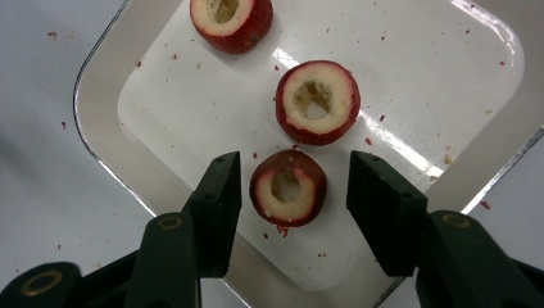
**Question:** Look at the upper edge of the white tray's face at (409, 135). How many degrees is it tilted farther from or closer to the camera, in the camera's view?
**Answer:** farther by 4 degrees

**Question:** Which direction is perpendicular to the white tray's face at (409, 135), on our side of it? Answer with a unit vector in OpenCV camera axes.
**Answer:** [-0.19, 0.00, -0.98]

